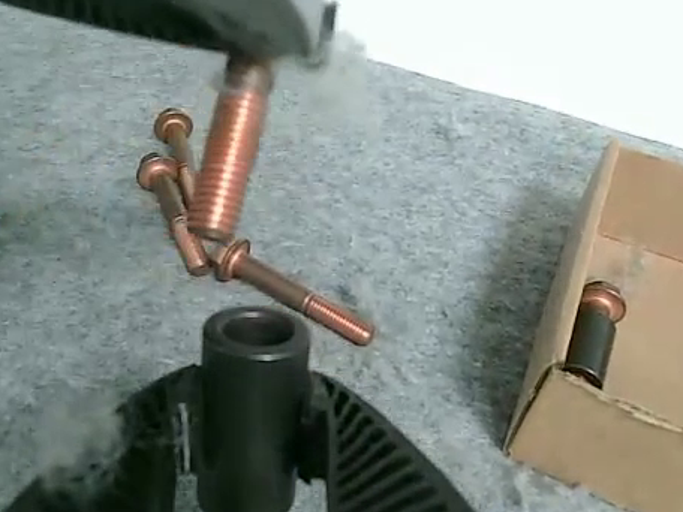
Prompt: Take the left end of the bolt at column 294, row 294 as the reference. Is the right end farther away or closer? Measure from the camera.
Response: closer

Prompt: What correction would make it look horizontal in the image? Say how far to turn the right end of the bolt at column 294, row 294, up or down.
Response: turn it 29 deg up

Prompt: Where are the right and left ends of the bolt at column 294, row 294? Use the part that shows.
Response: column 372, row 338 and column 216, row 251

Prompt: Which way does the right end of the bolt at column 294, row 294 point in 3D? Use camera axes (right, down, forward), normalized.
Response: x=0.85, y=0.45, z=-0.26

